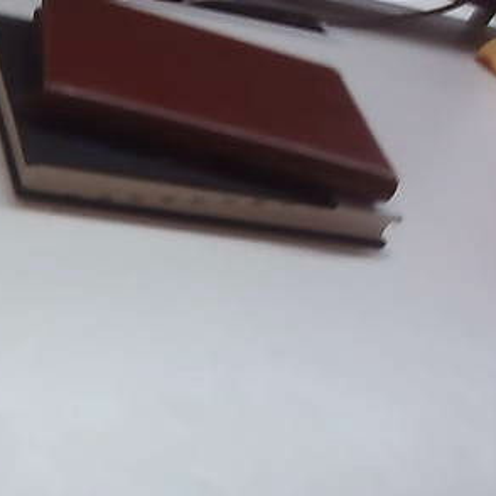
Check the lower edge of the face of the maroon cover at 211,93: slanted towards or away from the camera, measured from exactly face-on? Towards the camera.
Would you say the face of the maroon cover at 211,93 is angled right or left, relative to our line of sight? Right.
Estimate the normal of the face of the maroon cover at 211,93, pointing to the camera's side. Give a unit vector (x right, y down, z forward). (0.44, -0.75, -0.49)
